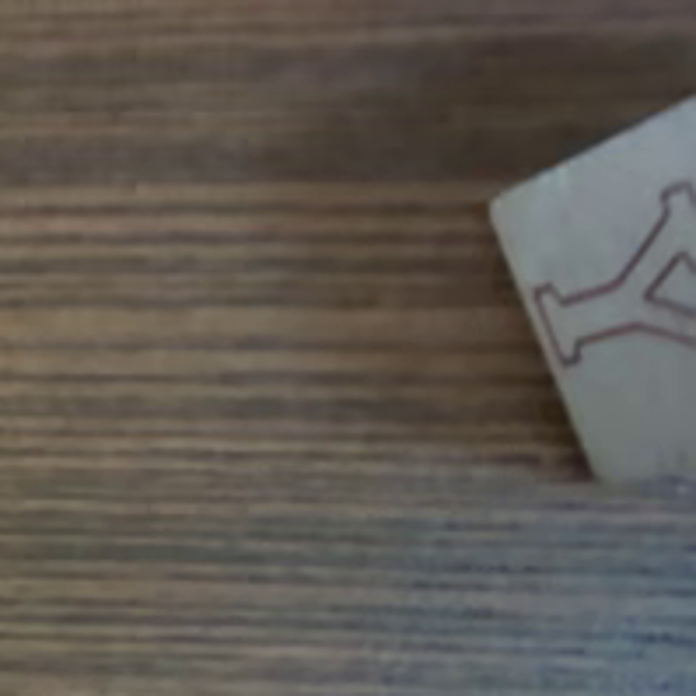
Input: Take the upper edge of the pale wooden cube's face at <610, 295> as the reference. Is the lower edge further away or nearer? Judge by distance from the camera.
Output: further away
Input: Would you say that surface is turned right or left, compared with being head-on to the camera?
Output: left
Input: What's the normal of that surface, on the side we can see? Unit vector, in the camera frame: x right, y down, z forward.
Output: [-0.83, 0.35, -0.44]
